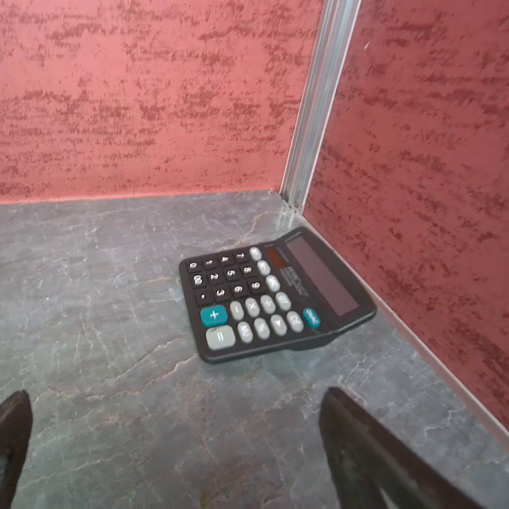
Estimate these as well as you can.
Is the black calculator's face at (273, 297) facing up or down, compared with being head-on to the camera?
up
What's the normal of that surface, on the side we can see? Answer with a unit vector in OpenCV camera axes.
[0.01, -0.76, -0.65]
